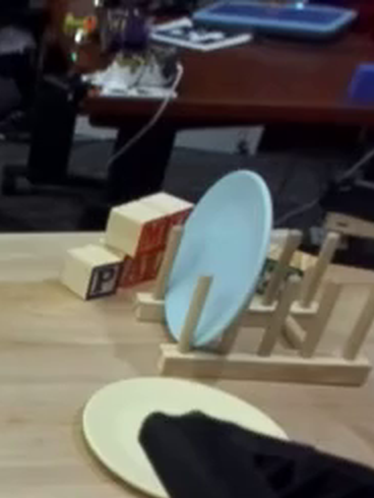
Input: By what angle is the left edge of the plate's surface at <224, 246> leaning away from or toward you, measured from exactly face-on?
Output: Away by 60°.
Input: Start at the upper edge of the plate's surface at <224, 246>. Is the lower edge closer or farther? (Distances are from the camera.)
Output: Closer.
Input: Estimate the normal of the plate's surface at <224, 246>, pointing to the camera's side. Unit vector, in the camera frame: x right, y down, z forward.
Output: x=-0.86, y=-0.22, z=-0.45
